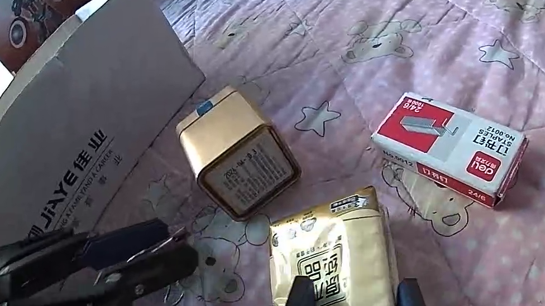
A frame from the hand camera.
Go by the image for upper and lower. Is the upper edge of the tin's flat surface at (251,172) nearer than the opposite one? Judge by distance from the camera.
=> Yes.
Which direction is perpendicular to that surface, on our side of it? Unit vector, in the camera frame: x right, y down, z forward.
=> [0.42, 0.51, -0.75]
